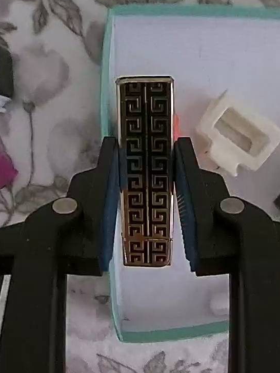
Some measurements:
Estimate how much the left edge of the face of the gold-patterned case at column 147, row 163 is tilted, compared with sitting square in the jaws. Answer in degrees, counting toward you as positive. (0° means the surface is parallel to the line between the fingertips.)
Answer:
-3
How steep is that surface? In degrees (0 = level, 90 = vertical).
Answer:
17 degrees
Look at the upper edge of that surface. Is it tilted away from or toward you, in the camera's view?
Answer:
toward
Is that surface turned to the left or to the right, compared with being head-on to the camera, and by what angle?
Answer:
1 degree left
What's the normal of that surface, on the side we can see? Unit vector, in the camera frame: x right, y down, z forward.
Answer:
[-0.05, 0.36, -0.93]
